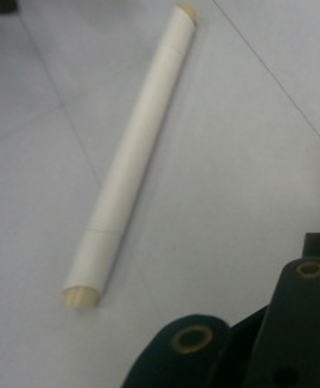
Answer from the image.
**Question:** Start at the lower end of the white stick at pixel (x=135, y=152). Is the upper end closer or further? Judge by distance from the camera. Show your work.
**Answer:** Ends: upper (x=190, y=7); lower (x=77, y=307)
Axis, lower to upper (right, down, forward): [0.28, -0.93, 0.25]
Result: Further

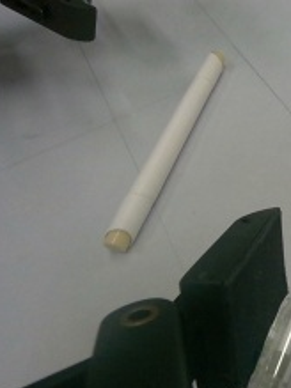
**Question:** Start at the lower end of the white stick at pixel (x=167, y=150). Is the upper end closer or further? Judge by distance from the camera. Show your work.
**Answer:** Ends: upper (x=220, y=54); lower (x=113, y=250)
Axis, lower to upper (right, down, forward): [0.39, -0.81, 0.43]
Result: Further

